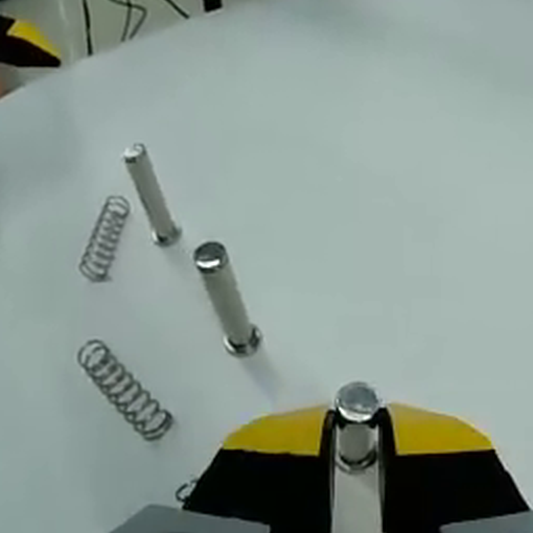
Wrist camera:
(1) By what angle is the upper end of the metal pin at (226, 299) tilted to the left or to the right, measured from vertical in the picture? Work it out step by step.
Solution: Ends: upper (205, 242); lower (248, 354)
Result: Left by 21 degrees
